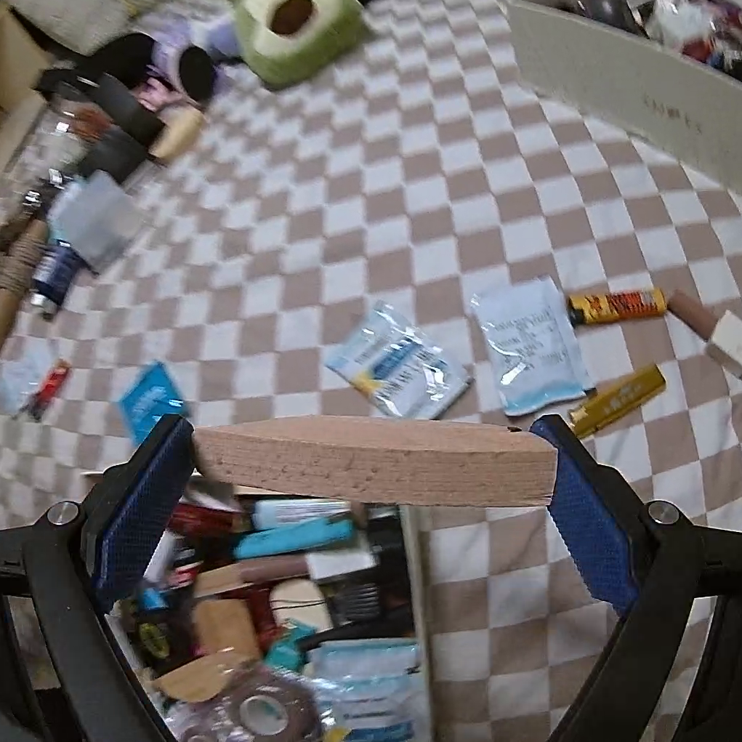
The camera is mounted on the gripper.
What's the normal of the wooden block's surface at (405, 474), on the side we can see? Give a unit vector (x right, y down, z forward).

x=-0.12, y=0.20, z=-0.97

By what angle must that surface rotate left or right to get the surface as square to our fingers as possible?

turn it right by 8°

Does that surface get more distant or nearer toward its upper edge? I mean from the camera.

nearer

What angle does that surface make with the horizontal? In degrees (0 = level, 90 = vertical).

32°

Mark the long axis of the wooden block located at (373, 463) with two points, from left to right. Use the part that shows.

(193, 445) and (555, 463)

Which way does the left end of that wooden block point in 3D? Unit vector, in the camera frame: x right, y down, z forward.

x=-0.99, y=-0.03, z=0.10

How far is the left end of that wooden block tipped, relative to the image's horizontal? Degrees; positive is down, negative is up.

-3

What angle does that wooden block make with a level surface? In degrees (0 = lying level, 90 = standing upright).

11°

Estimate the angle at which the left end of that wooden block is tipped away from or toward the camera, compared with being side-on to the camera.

away from the camera by 5°

